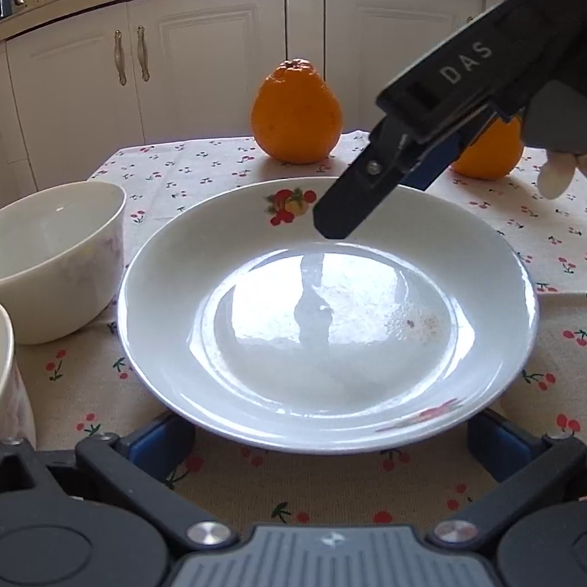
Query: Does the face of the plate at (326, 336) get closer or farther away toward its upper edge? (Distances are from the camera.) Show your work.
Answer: Normal (right, down, forward): (-0.03, -0.78, -0.63)
Result: farther away
